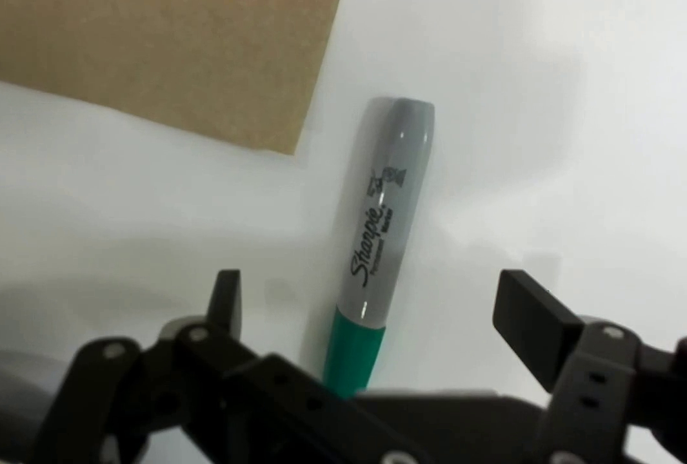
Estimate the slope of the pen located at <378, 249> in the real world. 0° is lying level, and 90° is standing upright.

6 degrees.

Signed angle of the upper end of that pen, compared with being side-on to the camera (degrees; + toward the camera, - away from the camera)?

13

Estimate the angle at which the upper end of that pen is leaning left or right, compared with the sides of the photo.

15 degrees right.

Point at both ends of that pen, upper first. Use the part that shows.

<418, 101> and <339, 395>

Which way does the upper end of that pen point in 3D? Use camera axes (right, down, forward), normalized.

(0.23, -0.95, -0.19)

